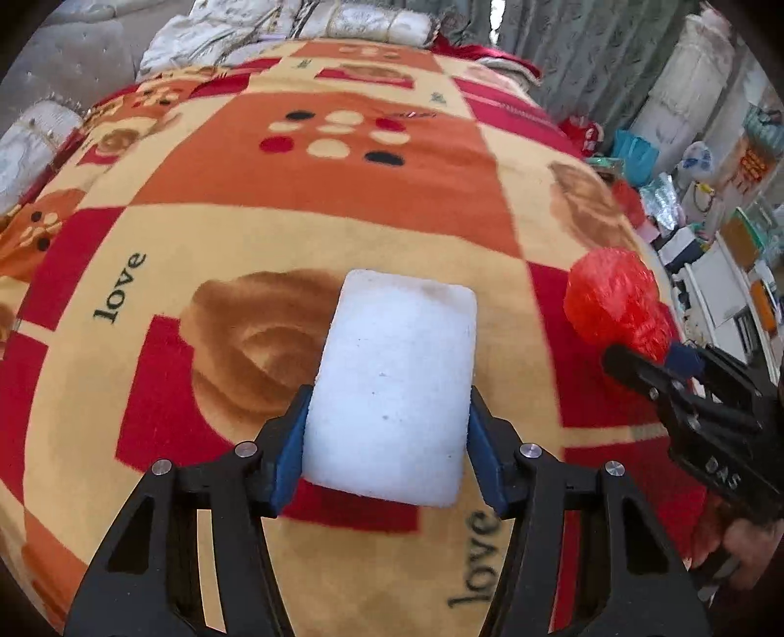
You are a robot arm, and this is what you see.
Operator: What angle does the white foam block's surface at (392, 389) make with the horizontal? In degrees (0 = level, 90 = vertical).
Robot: 9°.
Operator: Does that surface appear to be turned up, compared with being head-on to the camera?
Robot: Yes.
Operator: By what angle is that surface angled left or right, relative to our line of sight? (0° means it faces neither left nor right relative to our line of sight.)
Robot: Right by 2°.
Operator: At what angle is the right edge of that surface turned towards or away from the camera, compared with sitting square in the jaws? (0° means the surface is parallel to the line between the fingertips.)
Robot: Away by 1°.
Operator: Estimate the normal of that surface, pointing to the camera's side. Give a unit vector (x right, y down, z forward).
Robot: (0.04, -0.42, -0.91)
